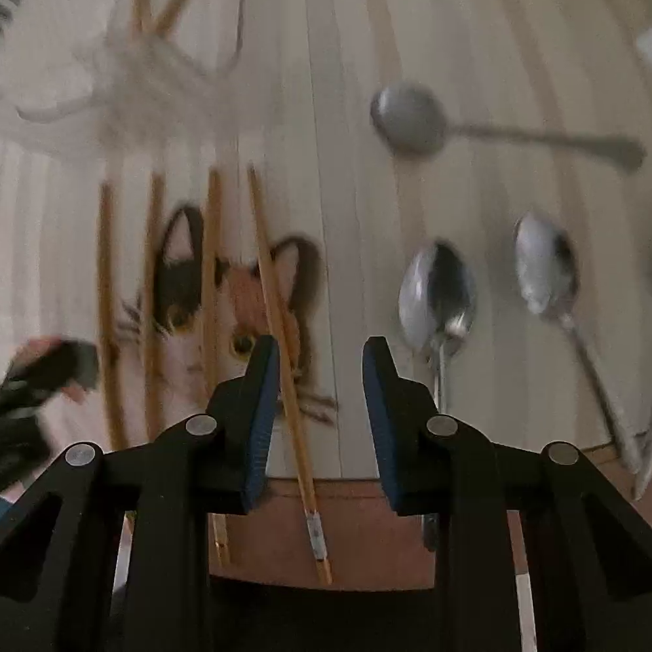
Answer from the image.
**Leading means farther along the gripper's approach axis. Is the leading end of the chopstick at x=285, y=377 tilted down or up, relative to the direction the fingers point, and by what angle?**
65 degrees up

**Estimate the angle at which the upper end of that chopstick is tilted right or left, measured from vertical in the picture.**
10 degrees left

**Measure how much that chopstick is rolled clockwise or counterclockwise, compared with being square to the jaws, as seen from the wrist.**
11 degrees counterclockwise

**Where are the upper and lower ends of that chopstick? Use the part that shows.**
x=252, y=164 and x=330, y=585

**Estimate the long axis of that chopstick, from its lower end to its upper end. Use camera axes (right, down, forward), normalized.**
[-0.17, -0.99, -0.02]

